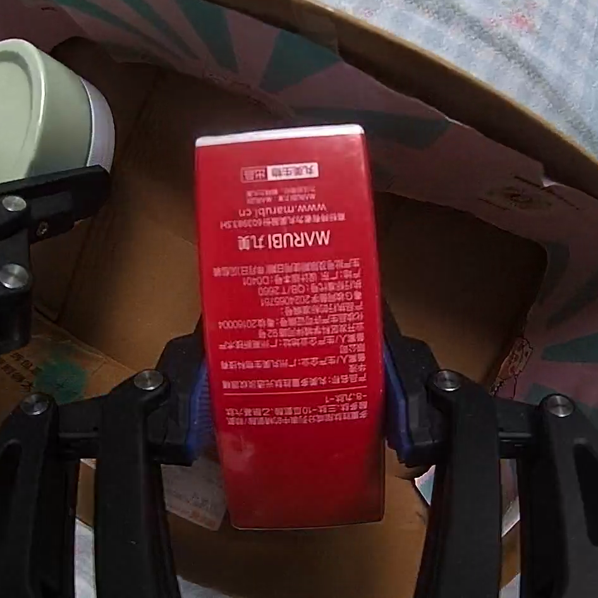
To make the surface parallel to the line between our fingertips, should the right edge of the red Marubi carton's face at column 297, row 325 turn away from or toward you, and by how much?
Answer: Turn it 2 degrees away from me
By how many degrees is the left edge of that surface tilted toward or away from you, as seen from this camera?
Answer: 1 degree away
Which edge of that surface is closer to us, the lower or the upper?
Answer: Upper
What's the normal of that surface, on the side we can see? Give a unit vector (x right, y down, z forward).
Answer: [-0.02, 0.11, -0.99]
